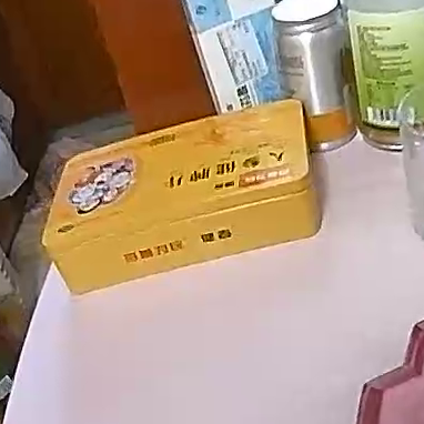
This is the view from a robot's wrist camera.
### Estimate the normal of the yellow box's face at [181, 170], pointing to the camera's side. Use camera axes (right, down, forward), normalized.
x=-0.28, y=-0.74, z=-0.62

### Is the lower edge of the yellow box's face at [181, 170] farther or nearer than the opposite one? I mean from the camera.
nearer

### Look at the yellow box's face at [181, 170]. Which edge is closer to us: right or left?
the right edge

